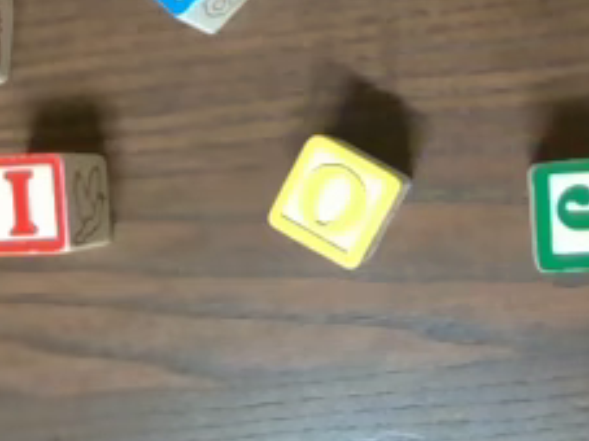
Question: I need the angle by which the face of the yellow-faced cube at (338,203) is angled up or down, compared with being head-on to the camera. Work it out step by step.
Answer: Normal (right, down, forward): [-0.25, 0.06, -0.97]
Result: down by 3°

